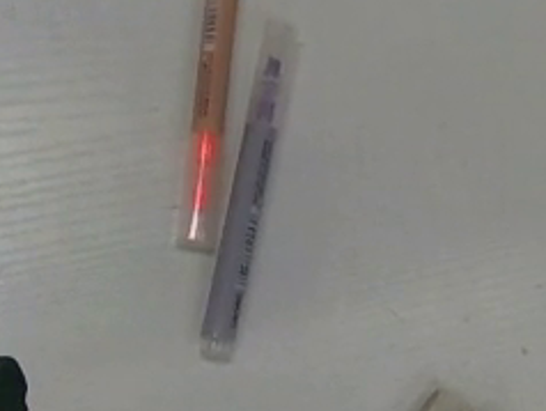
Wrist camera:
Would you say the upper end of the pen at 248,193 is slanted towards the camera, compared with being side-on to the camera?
no
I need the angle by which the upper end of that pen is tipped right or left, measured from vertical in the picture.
right by 12°
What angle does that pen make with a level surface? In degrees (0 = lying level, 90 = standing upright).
2°
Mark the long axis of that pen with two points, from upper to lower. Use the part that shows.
284,23 and 213,360
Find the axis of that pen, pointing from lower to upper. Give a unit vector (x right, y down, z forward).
(0.19, -0.94, 0.29)
